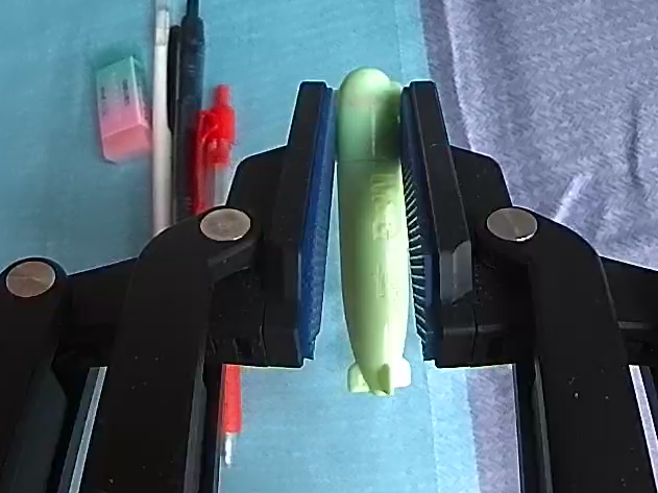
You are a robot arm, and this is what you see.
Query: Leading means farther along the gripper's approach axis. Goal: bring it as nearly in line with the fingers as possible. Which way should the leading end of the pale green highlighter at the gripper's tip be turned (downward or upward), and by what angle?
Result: Turn it 55° downward
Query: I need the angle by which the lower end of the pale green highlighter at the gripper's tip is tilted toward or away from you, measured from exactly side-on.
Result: 7° away from me
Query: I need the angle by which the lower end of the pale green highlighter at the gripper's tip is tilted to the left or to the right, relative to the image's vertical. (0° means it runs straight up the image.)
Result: 3° to the right
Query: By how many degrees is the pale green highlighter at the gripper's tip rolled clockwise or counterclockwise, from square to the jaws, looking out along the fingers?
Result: 4° counterclockwise
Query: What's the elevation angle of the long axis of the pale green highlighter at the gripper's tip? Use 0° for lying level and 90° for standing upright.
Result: 14°
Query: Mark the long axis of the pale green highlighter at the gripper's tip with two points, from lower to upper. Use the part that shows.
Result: [380, 394] and [364, 69]
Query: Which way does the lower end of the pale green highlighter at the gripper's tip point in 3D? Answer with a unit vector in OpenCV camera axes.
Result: [0.04, 0.99, 0.14]
